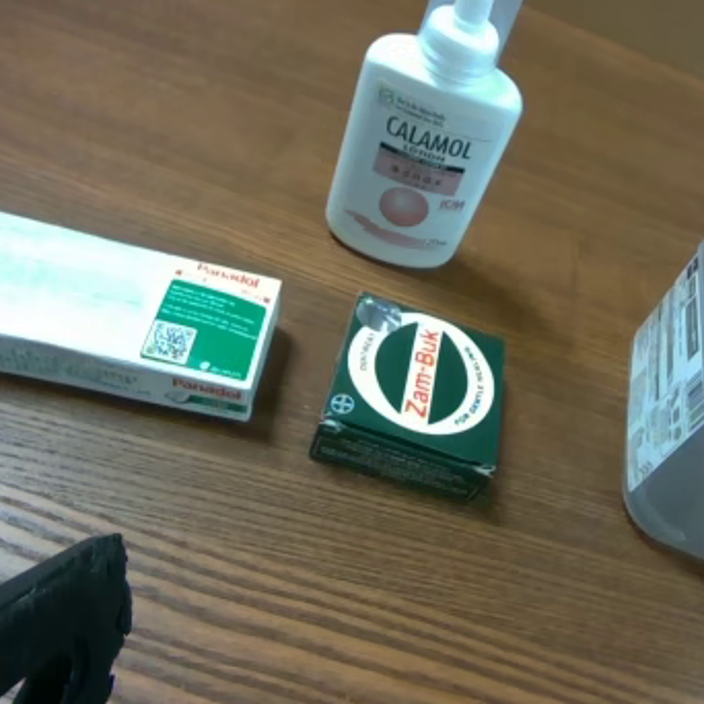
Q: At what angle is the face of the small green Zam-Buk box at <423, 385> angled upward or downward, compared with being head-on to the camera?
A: 37° up.
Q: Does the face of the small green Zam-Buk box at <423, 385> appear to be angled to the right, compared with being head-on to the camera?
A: Yes.
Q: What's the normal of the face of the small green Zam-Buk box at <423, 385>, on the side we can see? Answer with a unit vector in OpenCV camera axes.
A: x=0.22, y=-0.61, z=-0.76
